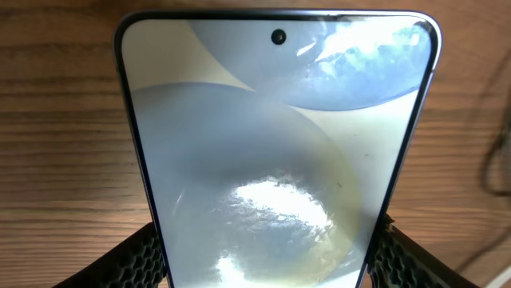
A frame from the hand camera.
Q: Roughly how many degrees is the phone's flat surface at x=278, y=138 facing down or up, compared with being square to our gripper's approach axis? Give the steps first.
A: Normal (right, down, forward): (0.03, 0.45, -0.89)
Fingers: (0.01, -0.44, 0.90)
Result: 0°
